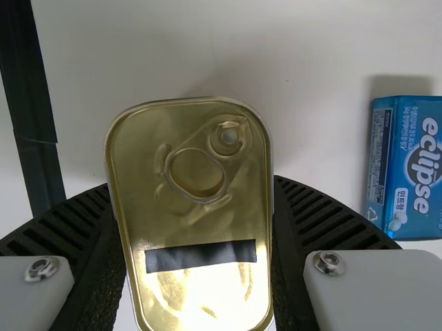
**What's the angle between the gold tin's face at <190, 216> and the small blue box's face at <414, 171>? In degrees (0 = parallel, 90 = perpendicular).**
3°

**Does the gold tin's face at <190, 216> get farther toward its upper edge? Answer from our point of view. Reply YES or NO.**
NO

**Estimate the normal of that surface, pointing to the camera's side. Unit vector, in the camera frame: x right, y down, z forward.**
x=0.09, y=0.17, z=-0.98

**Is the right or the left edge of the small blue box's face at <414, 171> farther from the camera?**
right

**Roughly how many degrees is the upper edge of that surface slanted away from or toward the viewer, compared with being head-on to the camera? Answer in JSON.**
{"direction": "toward", "degrees": 11}

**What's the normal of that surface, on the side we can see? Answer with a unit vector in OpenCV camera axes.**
x=0.08, y=0.13, z=-0.99

